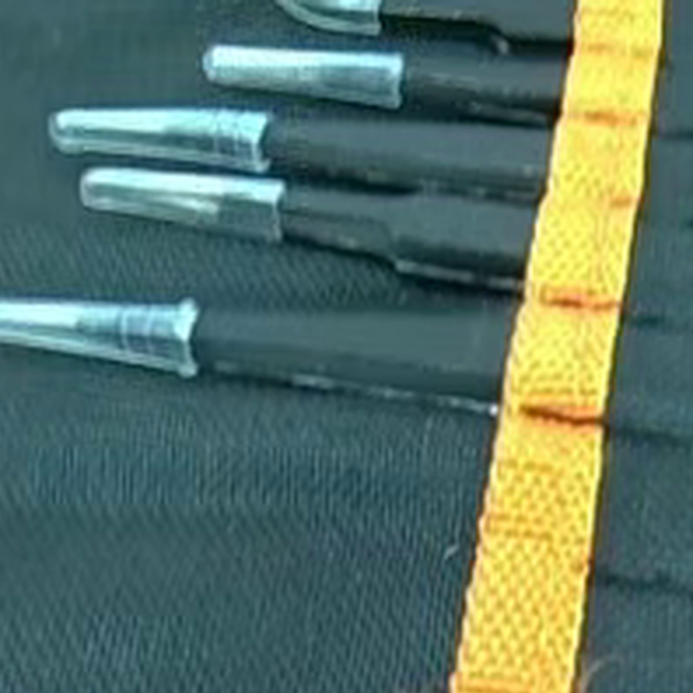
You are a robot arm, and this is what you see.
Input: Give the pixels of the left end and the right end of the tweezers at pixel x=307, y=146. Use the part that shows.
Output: x=51, y=127 and x=549, y=165
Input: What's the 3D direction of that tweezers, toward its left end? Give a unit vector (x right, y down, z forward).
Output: x=-0.97, y=-0.06, z=0.24
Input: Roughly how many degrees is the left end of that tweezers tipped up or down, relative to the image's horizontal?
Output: 4° up
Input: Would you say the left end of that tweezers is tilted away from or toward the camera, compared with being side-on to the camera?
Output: Away
